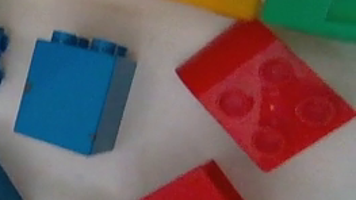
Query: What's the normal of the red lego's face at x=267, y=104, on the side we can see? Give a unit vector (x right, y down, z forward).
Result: x=-0.23, y=-0.01, z=-0.97
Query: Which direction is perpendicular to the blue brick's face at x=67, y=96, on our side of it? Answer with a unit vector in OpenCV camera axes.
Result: x=-0.15, y=-0.01, z=-0.99
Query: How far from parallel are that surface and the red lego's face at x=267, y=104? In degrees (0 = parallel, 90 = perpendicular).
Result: 5 deg
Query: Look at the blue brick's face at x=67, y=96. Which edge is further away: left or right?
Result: The left edge
